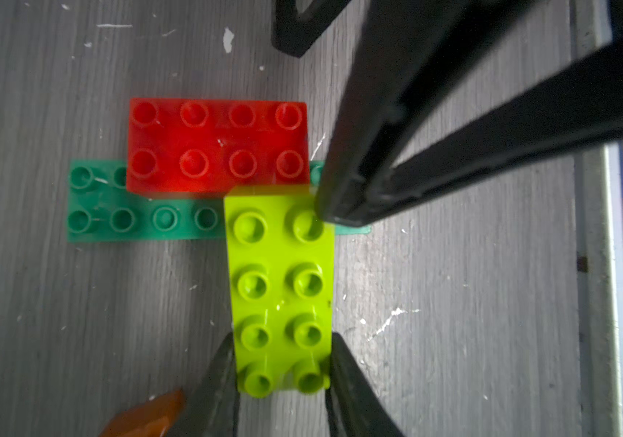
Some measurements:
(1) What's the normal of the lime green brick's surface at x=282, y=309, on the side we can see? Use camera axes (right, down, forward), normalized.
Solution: (0.15, 0.14, -0.98)
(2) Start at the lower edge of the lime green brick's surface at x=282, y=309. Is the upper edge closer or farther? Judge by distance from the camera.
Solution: closer
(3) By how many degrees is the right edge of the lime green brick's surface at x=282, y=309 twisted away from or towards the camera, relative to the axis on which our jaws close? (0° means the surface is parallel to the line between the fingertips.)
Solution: 1 deg away from the camera
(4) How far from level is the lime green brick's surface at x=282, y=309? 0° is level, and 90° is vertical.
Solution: 12 deg
